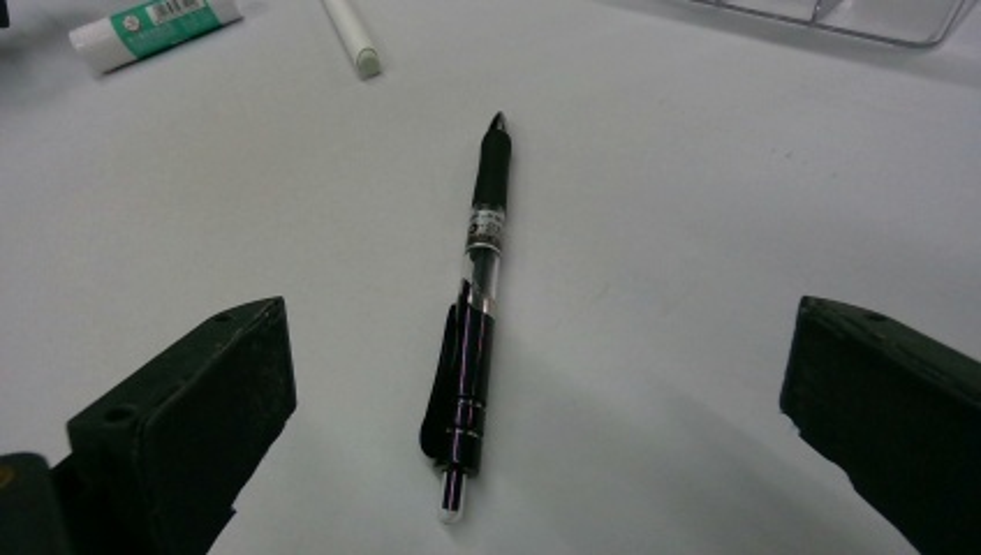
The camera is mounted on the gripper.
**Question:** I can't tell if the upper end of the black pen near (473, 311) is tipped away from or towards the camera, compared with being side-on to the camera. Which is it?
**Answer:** Away.

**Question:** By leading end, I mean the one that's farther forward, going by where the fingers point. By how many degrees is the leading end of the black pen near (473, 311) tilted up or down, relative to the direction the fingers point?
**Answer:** 38 degrees up.

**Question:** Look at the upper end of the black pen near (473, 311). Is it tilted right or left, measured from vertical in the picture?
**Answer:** Right.

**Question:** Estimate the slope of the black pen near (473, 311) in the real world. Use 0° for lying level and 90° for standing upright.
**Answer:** 1 degree.

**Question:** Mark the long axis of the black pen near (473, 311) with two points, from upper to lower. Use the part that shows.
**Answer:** (504, 114) and (440, 518)

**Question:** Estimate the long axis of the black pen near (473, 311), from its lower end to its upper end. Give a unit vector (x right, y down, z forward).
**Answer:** [0.12, -0.82, 0.56]

